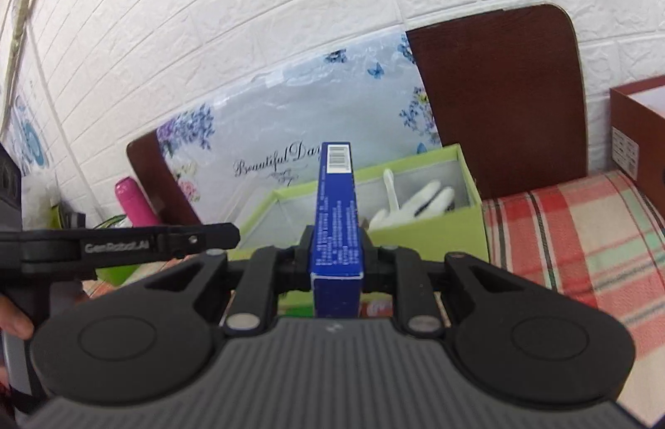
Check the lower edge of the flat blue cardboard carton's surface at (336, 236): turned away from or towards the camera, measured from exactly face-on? Towards.
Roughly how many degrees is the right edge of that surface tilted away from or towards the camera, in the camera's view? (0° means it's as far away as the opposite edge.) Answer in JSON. {"direction": "towards", "degrees": 3}
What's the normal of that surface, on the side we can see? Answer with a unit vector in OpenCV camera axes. [-0.04, -0.82, -0.57]
